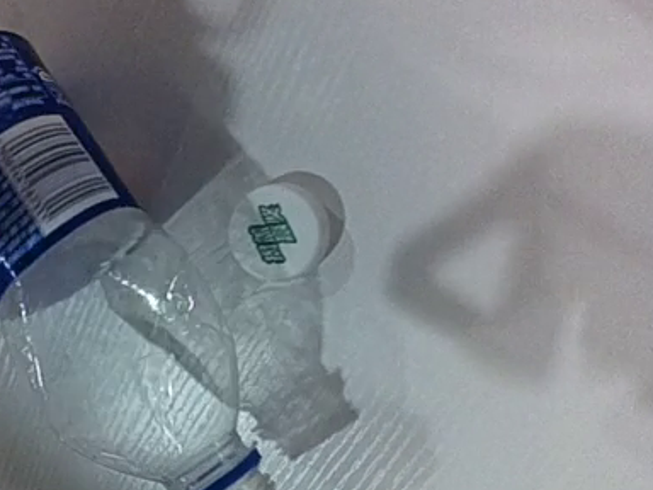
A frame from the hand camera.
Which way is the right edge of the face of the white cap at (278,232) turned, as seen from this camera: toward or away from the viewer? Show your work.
Normal (right, down, forward): x=-0.24, y=0.10, z=-0.96
Result: toward
